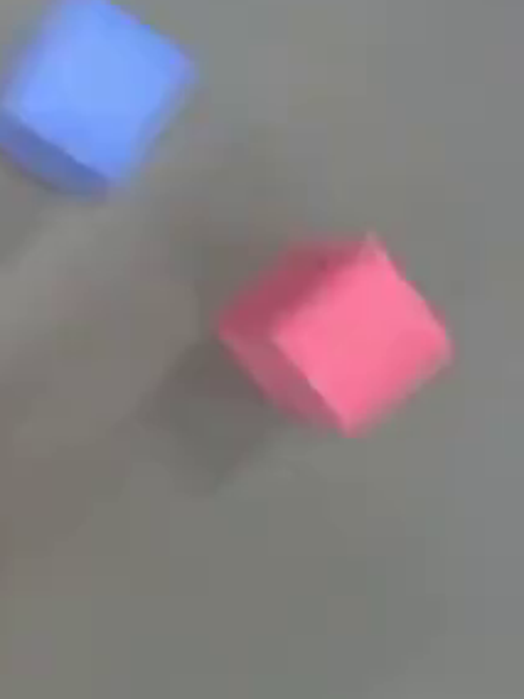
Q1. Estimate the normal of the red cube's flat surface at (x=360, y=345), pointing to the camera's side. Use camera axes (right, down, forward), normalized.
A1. (0.47, 0.10, -0.87)

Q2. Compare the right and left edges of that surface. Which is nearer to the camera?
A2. Left

